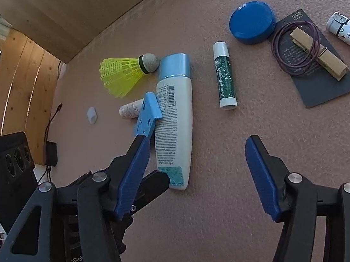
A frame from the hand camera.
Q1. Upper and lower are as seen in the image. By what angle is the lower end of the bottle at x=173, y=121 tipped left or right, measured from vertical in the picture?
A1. 1° left

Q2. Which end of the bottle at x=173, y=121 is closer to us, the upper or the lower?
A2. the lower end

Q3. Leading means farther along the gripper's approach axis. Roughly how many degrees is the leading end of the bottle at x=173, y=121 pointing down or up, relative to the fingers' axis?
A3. 57° up

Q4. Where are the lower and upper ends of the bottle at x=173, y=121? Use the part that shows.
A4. x=174, y=189 and x=175, y=53

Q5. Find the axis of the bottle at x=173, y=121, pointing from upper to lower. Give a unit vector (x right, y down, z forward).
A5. [-0.01, 1.00, -0.10]

